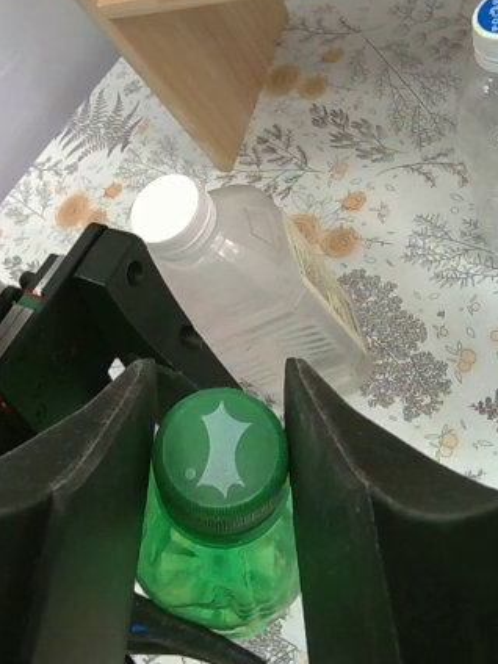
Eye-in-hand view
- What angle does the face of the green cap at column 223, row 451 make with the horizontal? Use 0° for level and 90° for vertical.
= 26°
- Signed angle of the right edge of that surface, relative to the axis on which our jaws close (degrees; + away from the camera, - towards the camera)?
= 0
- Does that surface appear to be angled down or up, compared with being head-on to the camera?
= up
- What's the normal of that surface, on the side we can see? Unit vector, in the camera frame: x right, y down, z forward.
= (0.02, -0.42, -0.91)
